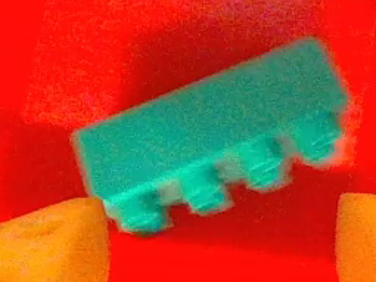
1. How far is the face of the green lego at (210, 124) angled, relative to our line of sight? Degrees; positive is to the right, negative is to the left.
-5
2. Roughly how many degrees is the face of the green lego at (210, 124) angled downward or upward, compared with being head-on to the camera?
Upward by 19°.
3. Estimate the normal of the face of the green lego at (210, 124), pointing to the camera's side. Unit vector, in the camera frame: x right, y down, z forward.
(-0.12, -0.29, -0.95)
